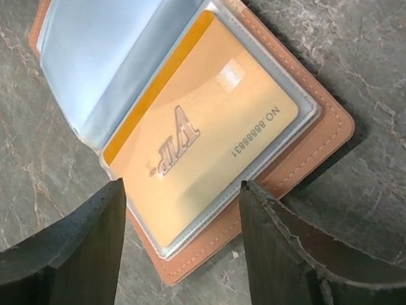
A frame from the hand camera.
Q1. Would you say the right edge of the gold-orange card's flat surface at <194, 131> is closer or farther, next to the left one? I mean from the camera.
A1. Closer

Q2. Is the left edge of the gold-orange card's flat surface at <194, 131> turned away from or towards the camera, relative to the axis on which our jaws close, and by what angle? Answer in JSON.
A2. {"direction": "away", "degrees": 36}

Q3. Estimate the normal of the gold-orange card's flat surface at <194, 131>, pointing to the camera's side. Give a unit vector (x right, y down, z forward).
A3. x=-0.56, y=0.10, z=-0.82

